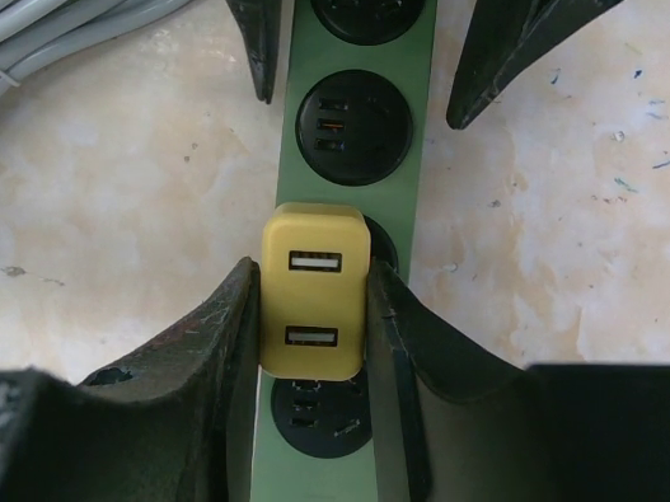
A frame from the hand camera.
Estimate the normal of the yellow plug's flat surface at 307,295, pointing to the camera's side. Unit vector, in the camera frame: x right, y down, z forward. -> x=0.04, y=0.11, z=-0.99
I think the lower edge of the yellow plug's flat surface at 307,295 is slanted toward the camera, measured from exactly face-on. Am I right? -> No
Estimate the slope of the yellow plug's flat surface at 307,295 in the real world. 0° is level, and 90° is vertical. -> 4 deg
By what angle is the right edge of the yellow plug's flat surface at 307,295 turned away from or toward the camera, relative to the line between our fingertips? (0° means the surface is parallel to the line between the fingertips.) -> 2 deg away
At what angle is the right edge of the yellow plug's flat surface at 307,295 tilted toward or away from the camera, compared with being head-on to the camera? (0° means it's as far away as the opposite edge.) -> 0 deg
